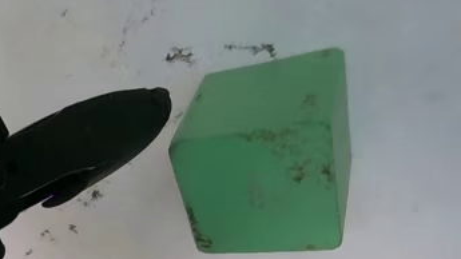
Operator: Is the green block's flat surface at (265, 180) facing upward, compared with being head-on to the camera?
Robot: no
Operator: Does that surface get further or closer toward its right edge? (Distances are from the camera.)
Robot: closer
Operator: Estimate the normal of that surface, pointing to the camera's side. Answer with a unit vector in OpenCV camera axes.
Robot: [-0.16, 0.49, -0.86]
